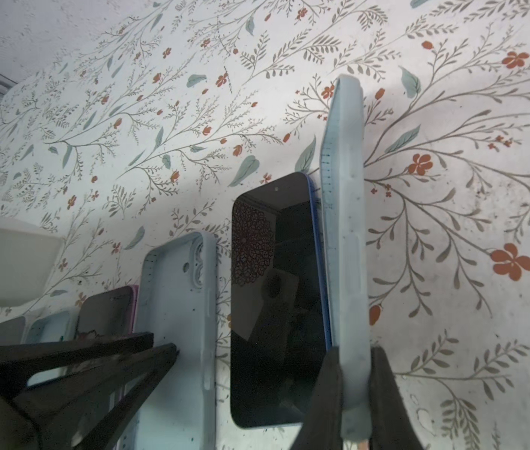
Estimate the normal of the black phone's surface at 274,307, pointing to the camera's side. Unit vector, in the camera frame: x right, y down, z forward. (-0.65, -0.25, -0.72)
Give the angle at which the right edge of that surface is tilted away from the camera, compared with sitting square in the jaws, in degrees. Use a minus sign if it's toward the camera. -22
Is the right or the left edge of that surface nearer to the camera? the right edge
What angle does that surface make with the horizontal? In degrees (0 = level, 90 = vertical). 3 degrees
